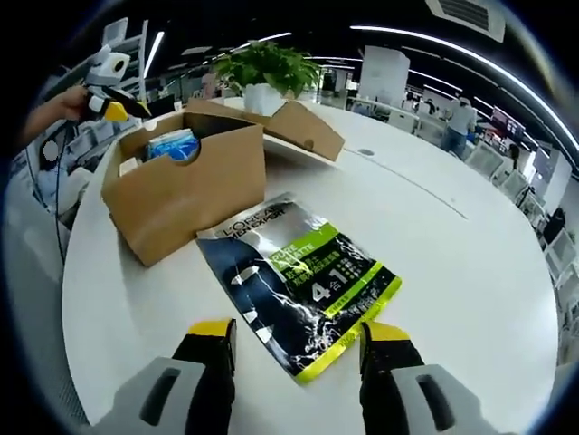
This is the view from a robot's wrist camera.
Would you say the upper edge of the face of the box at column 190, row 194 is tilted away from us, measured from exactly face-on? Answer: No.
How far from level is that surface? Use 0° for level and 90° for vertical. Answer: 88 degrees.
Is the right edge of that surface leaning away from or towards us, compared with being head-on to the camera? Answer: Away.
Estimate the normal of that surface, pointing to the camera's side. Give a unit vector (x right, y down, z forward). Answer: [0.69, 0.47, -0.55]
